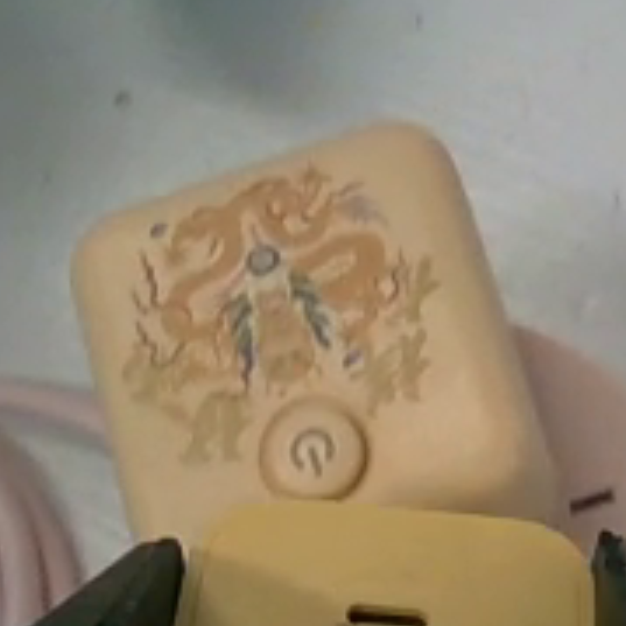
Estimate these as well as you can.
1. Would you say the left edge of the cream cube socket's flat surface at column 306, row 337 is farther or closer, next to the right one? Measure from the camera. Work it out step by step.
Normal (right, down, forward): [-0.23, -0.26, -0.94]
Result: Farther
